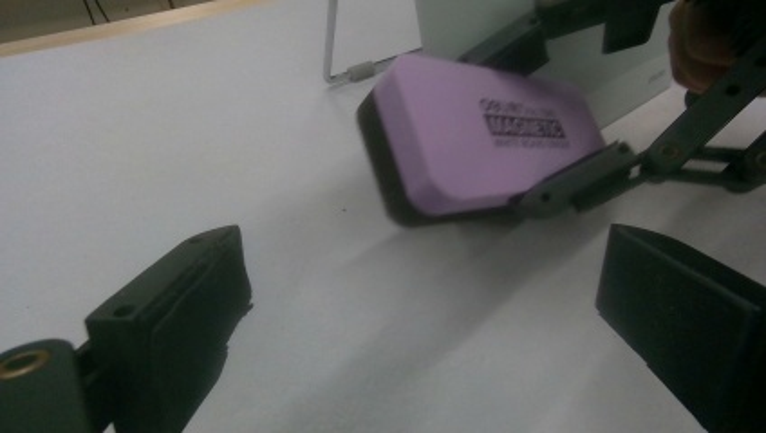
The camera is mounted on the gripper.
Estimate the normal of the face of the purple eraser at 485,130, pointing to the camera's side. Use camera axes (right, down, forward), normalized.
(0.52, -0.33, -0.79)
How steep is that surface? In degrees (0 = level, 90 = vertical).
37°
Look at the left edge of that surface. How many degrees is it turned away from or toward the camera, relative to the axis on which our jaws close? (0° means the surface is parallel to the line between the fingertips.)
toward by 31°
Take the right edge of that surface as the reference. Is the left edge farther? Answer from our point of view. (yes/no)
no
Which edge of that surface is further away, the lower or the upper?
upper
